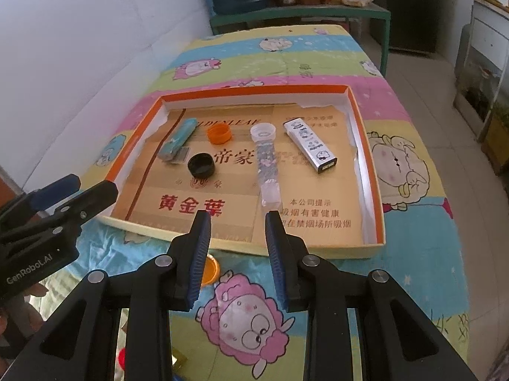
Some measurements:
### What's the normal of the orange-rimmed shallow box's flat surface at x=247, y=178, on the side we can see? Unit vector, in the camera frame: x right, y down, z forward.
[-0.14, -0.55, -0.82]

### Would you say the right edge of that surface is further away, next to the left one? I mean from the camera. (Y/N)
N

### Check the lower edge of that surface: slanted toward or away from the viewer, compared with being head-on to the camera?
toward

